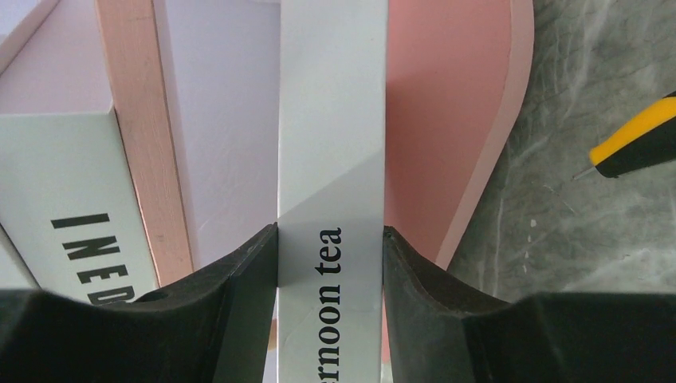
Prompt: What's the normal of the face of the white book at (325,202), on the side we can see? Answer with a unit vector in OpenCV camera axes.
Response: (-0.02, 0.03, -1.00)

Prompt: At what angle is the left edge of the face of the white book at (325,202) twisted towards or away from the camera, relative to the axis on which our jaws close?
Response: 0 degrees

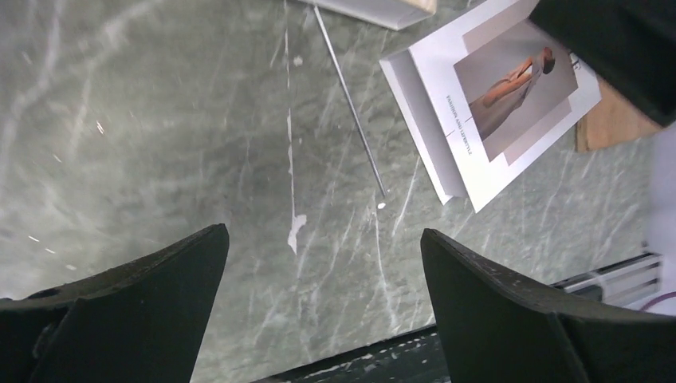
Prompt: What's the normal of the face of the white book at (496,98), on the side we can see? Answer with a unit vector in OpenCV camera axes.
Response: (0.45, 0.10, -0.89)

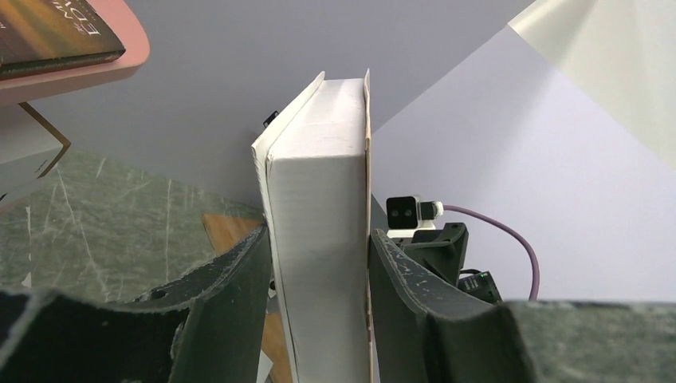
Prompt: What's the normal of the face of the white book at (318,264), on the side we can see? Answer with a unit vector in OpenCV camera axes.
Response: (-0.01, 0.43, -0.90)

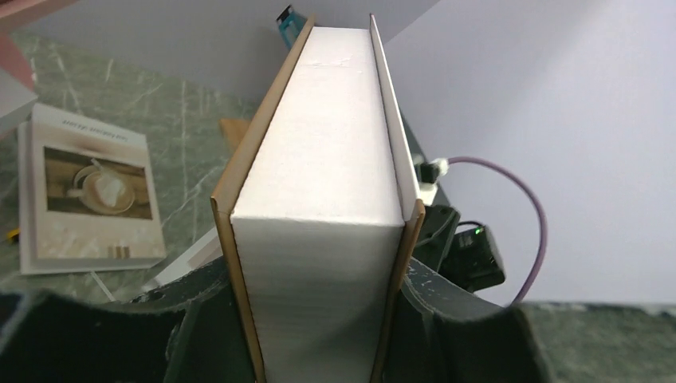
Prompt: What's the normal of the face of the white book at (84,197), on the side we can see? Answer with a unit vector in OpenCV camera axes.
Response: (0.80, -0.46, -0.39)

